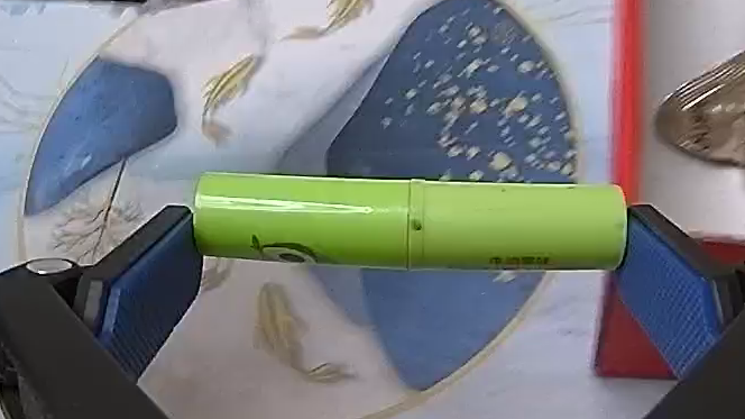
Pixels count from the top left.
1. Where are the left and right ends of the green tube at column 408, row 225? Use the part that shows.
column 193, row 211 and column 624, row 229
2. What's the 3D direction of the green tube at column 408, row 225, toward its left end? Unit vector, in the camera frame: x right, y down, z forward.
[-1.00, -0.05, 0.07]
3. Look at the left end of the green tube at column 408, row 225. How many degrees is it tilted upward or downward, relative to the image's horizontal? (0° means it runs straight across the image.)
upward by 2°
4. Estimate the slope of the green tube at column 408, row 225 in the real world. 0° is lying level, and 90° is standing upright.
8°
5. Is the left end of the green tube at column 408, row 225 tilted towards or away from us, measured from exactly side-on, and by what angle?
away from us by 2°
